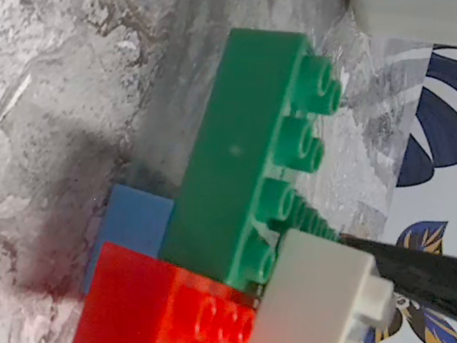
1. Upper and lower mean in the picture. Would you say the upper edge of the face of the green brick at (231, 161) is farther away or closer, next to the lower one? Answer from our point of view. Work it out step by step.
Normal (right, down, forward): (-0.28, -0.25, -0.93)
Result: Farther away
